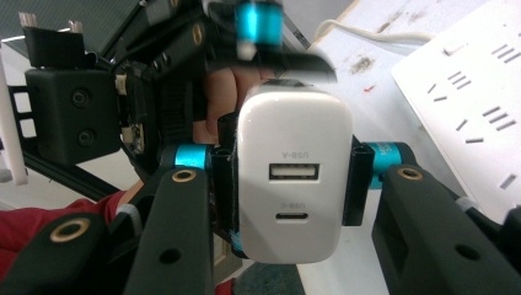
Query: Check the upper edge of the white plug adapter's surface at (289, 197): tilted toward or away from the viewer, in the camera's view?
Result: Toward the viewer.
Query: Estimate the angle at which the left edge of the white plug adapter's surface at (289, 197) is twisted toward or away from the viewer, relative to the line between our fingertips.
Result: 0°.
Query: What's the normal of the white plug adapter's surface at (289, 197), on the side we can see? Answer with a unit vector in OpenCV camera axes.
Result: (0.01, 0.29, -0.96)
